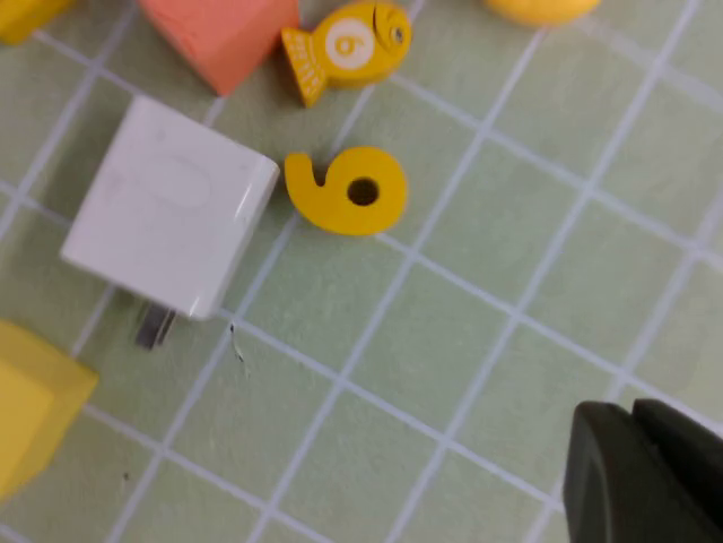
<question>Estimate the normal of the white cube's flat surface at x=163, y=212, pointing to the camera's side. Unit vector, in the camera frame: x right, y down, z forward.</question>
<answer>x=0.10, y=-0.02, z=-0.99</answer>
